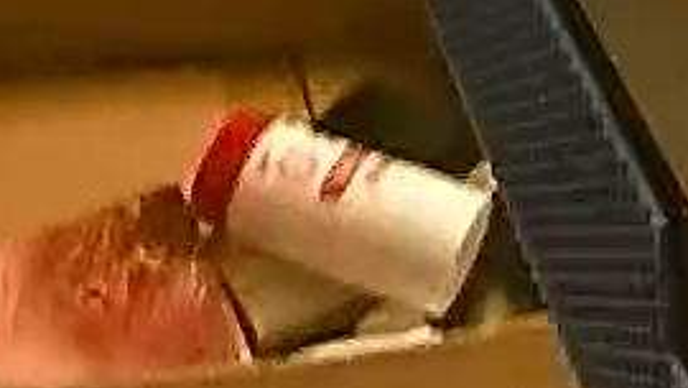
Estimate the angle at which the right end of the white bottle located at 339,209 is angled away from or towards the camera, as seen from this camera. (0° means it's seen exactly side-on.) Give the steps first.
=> Ends: right 477,260; left 202,155
Axis, left to right (right, down, forward): (0.91, 0.38, -0.17)
Result: Towards the camera by 10 degrees
